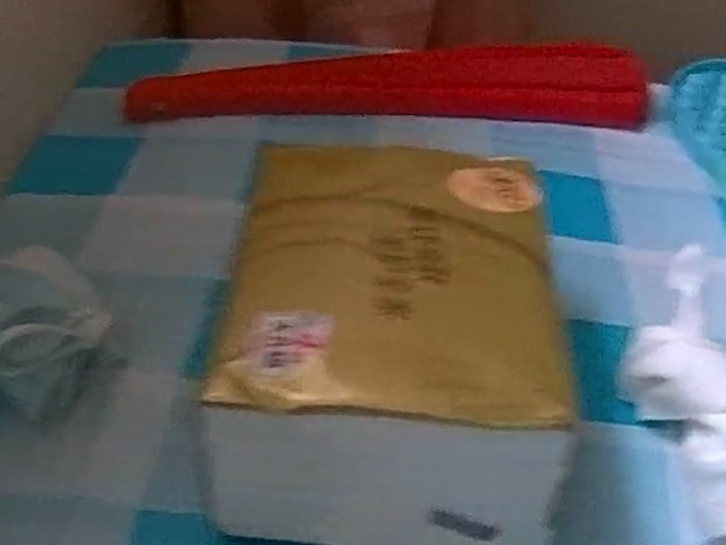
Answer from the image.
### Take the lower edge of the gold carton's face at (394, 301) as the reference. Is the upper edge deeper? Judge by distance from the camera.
Yes

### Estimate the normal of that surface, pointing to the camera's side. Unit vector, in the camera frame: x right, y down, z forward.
x=0.05, y=-0.79, z=-0.61

